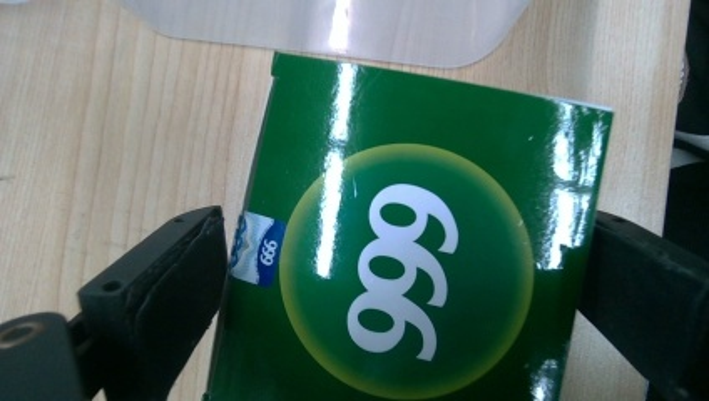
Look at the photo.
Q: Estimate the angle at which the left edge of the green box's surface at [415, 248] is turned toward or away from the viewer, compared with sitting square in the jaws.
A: away by 4 degrees
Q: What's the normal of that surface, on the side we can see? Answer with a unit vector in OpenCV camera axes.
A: (-0.07, -0.04, -1.00)
